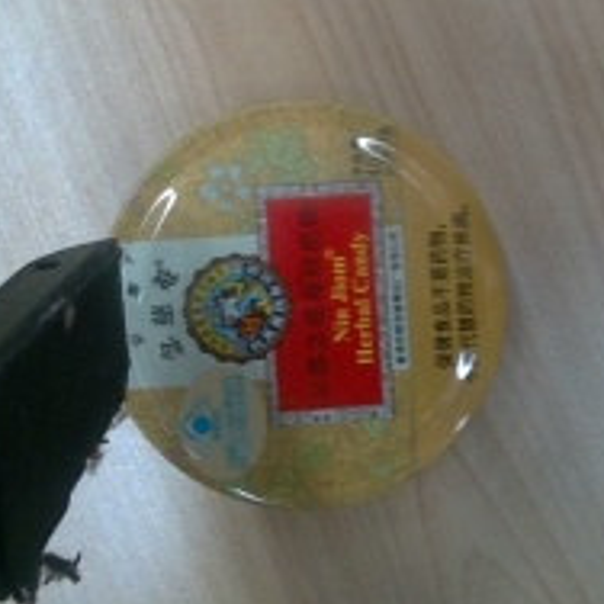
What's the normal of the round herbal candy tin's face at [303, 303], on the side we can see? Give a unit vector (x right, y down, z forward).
[0.02, 0.07, -1.00]

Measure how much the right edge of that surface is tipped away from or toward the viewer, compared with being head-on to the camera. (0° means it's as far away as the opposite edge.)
1 deg away

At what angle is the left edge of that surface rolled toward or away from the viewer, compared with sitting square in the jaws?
3 deg toward

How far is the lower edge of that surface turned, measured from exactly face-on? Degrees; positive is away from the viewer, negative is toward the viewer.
4

